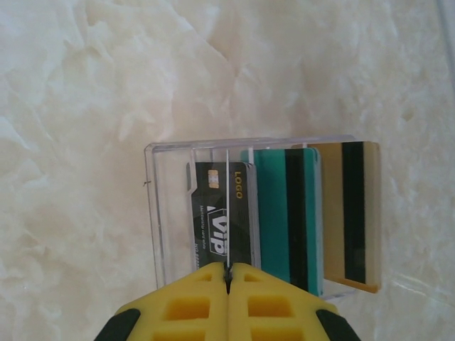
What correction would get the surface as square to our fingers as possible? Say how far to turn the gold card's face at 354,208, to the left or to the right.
turn it 19° to the right

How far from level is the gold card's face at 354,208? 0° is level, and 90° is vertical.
41°

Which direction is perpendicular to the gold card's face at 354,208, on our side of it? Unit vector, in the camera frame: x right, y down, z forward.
[-0.30, 0.04, -0.95]

